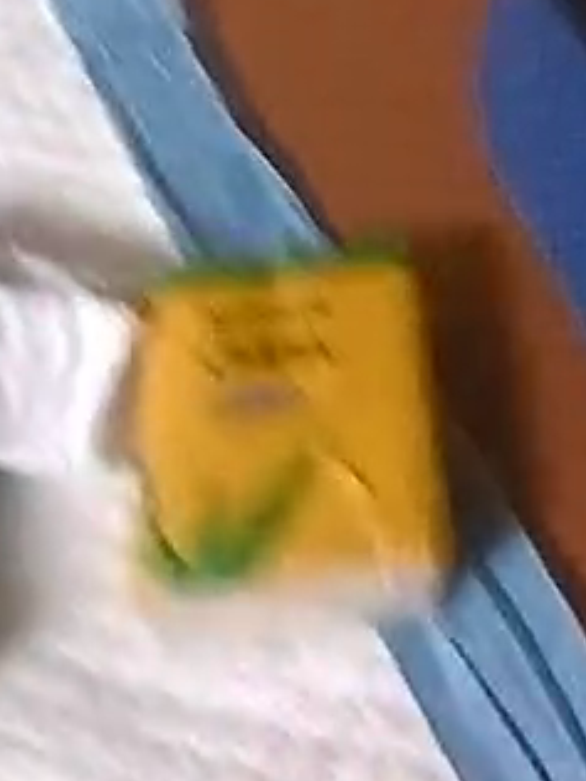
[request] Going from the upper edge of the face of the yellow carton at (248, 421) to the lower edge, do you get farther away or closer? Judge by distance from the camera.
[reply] closer
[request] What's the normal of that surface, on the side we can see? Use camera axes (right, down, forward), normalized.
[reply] [-0.03, -0.55, -0.84]
